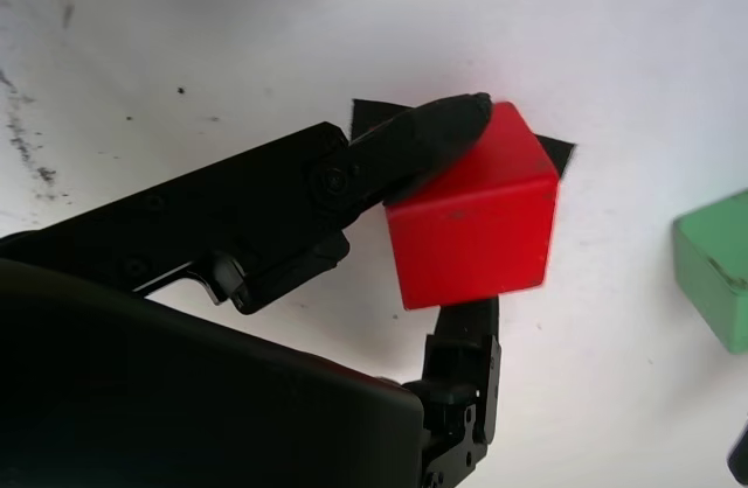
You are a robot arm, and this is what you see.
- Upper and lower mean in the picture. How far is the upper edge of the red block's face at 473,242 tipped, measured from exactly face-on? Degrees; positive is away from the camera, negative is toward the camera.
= -43
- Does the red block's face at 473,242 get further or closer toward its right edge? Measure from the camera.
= Further
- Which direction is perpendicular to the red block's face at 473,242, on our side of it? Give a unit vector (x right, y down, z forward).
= (0.11, 0.66, -0.75)
